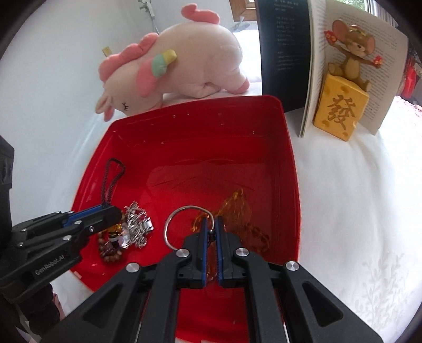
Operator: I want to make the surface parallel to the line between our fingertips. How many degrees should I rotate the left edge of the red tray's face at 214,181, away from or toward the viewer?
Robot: turn it 15° toward the viewer
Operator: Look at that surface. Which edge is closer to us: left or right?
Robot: right
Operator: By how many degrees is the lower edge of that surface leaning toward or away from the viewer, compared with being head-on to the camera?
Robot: 27° toward
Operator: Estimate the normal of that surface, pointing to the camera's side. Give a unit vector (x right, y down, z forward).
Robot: [-0.26, -0.50, -0.83]
